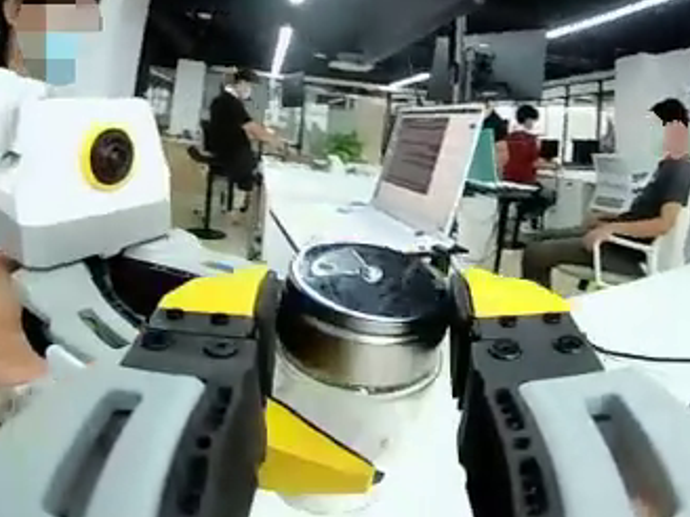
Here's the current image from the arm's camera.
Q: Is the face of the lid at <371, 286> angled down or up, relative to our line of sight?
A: Up.
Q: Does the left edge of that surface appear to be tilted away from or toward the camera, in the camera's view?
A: Toward the camera.
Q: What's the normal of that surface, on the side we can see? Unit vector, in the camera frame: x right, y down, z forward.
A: (0.14, -0.80, -0.59)
